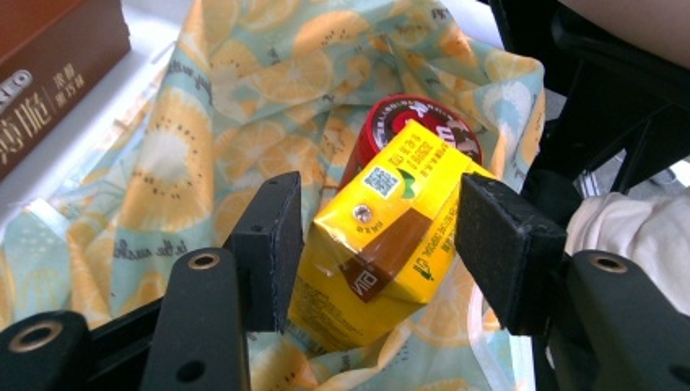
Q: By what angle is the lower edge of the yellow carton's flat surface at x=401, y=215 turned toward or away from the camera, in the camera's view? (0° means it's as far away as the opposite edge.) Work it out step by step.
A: Normal (right, down, forward): [0.26, -0.51, -0.82]
Result: 30° toward
